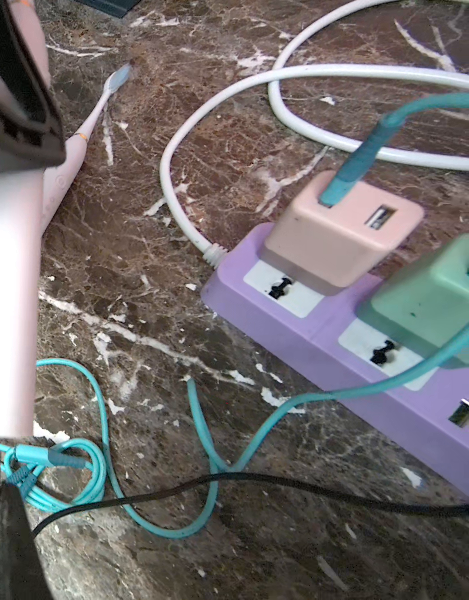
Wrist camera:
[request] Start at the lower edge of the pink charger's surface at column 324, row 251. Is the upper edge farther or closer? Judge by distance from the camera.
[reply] closer
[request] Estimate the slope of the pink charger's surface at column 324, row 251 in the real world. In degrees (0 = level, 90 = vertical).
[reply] 90°
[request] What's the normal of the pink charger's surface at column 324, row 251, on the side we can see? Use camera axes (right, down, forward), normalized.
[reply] x=-0.50, y=0.70, z=-0.50
